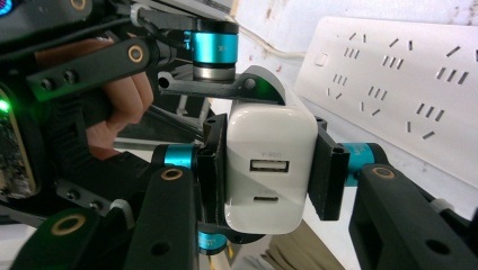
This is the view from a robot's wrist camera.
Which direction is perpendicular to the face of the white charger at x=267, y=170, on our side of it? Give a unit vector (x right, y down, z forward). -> [0.04, 0.30, -0.95]
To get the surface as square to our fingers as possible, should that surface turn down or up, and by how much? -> 0°
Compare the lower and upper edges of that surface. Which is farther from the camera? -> lower
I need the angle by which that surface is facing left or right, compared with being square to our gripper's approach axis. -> 2° right
